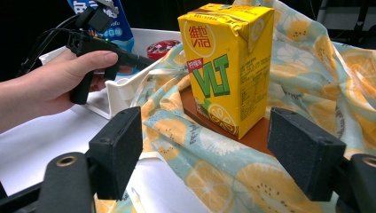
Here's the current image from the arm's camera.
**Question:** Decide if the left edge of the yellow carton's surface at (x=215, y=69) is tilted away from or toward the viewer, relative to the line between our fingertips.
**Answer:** away from the viewer

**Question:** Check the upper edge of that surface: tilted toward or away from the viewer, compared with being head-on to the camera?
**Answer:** toward the viewer

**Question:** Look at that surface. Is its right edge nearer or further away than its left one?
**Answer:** nearer

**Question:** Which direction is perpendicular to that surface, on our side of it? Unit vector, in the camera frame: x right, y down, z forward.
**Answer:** x=-0.77, y=0.48, z=-0.42

